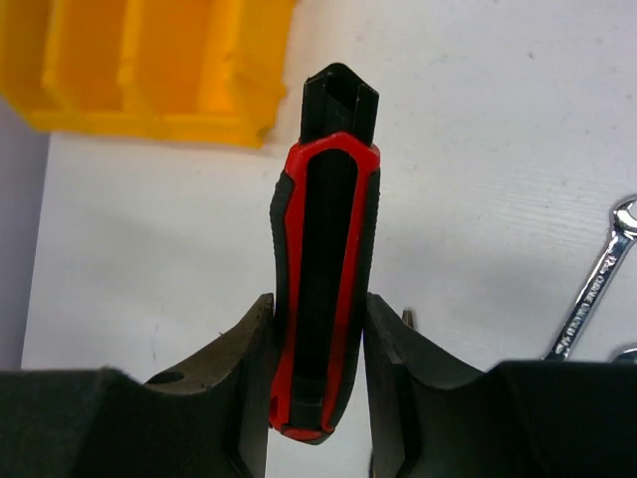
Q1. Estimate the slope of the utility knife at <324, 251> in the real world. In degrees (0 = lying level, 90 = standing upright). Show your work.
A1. Ends: upper <340, 63>; lower <307, 444>
Axis, lower to upper (right, down, forward): x=0.08, y=-0.95, z=-0.30
Up: x=-0.46, y=-0.02, z=-0.89
Result: 14 degrees

